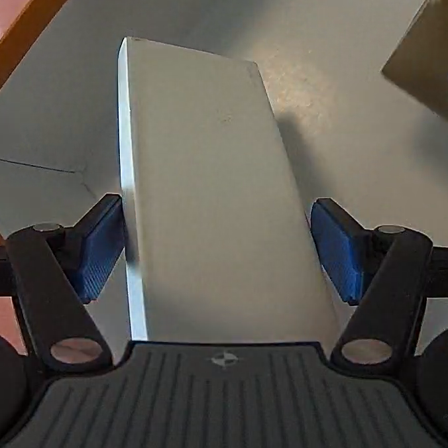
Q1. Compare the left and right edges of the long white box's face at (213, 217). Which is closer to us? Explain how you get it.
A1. Normal (right, down, forward): x=0.27, y=-0.50, z=-0.82
Result: Left

